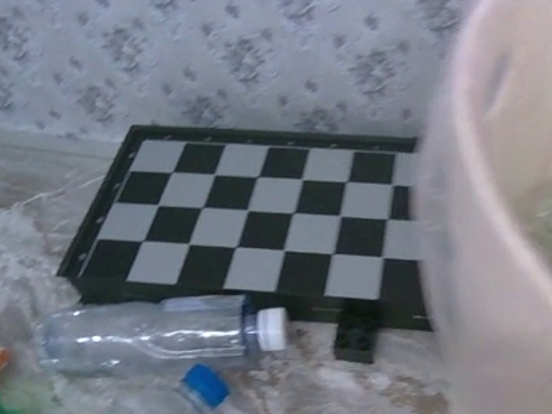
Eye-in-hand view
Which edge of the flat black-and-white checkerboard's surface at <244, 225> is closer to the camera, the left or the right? the right edge
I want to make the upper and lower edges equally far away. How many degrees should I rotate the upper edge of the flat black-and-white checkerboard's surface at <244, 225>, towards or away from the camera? turn it towards the camera by 42 degrees
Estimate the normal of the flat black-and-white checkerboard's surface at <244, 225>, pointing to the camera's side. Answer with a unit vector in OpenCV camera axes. (-0.17, -0.68, -0.72)
